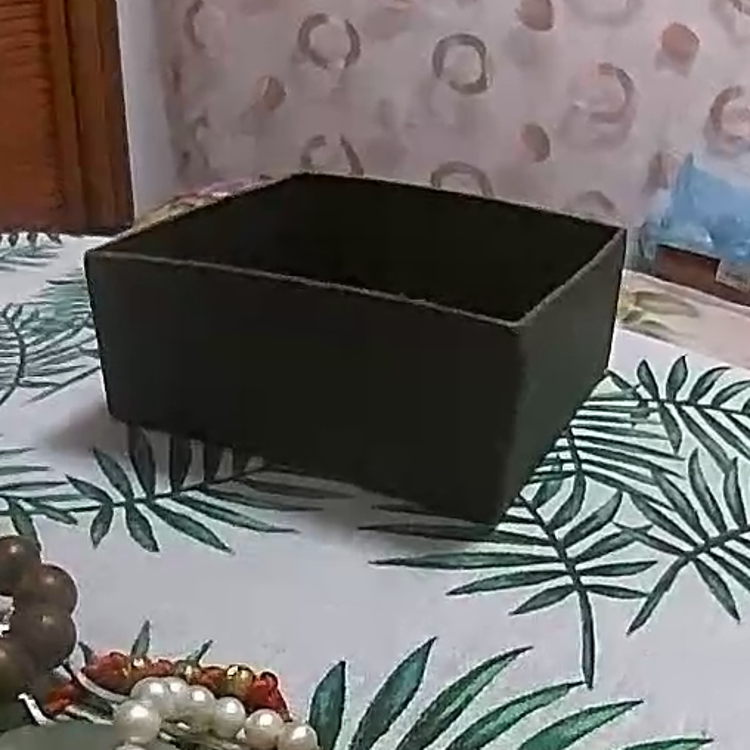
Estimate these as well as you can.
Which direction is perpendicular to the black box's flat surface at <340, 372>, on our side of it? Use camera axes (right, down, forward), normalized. [-0.44, 0.38, -0.82]
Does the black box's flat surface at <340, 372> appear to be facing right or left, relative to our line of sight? Left.
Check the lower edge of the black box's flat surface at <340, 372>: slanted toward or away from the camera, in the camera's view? Away from the camera.
